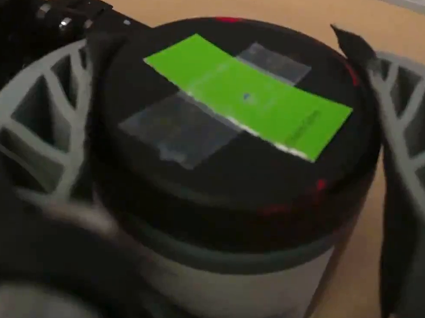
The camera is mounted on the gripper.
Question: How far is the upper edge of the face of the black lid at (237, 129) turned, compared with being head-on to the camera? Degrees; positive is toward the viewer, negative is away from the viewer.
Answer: -38

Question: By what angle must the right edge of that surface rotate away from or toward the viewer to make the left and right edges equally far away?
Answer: Turn it 4° toward the viewer.

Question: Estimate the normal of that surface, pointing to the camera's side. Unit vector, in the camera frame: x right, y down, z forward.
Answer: x=0.01, y=-0.56, z=-0.83

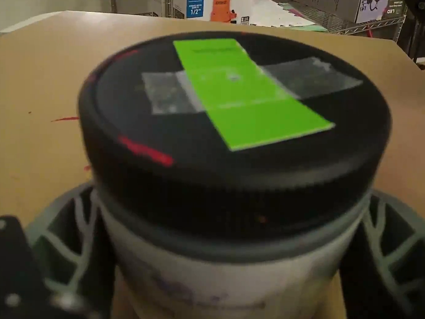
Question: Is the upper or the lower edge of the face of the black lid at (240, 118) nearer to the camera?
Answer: Lower.

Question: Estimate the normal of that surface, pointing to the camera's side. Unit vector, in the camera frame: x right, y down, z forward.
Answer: x=0.03, y=-0.70, z=-0.71

